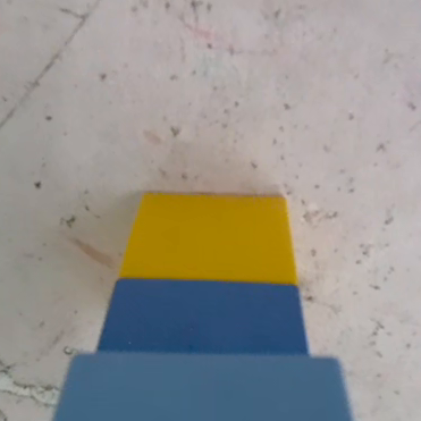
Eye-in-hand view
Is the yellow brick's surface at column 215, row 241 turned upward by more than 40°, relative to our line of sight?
yes

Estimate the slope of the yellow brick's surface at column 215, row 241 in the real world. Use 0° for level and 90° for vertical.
87°

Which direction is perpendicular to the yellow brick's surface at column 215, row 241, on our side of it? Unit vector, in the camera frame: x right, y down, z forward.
x=0.01, y=-0.91, z=-0.42

